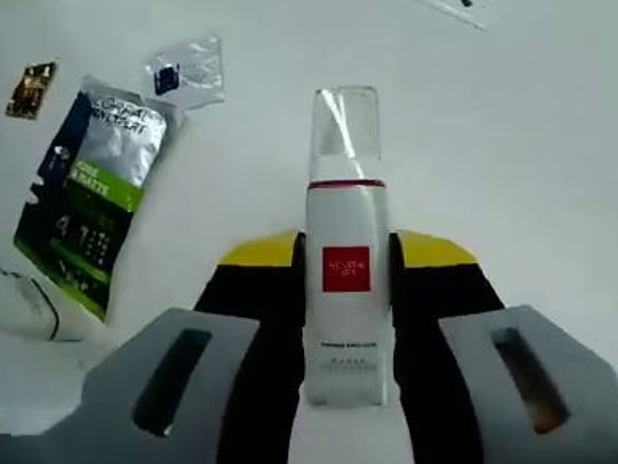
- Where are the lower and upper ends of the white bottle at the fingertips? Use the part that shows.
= (346, 406) and (348, 88)
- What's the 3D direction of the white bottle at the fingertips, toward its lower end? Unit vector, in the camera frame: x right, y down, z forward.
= [-0.05, 0.99, -0.15]
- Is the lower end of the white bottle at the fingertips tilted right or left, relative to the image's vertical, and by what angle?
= 0°
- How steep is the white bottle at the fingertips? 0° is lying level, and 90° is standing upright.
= 1°
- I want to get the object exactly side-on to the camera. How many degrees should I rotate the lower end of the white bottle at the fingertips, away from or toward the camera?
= turn it away from the camera by 8°
